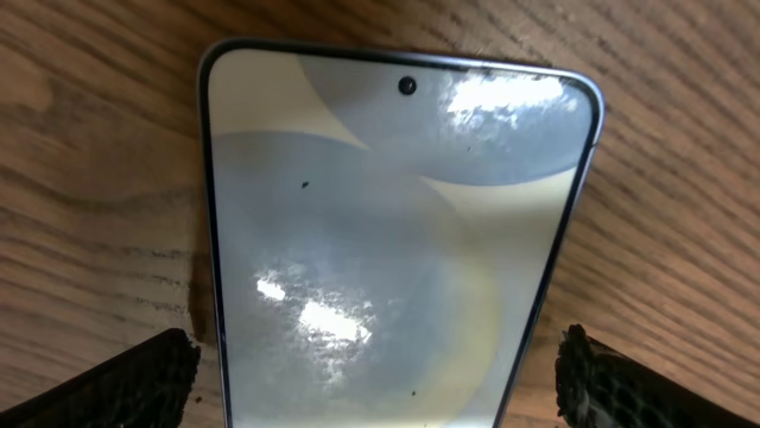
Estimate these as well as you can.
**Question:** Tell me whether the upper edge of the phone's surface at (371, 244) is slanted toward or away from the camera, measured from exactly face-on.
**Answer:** toward

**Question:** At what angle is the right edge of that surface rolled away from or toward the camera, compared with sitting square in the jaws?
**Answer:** 1 deg away

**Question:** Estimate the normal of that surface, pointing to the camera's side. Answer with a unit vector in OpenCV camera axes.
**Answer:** x=0.01, y=0.41, z=-0.91

